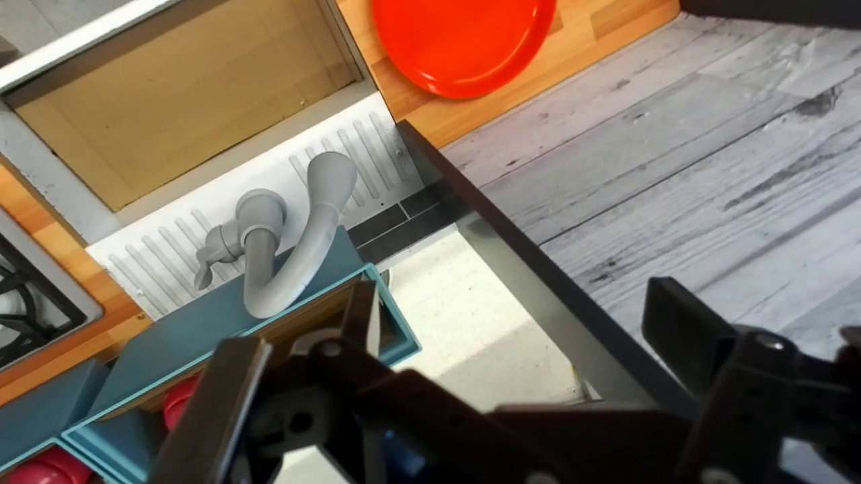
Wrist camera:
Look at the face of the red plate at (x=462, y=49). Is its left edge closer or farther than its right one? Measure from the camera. closer
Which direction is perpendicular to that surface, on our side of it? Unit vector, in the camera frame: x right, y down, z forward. (0.26, 0.40, -0.88)
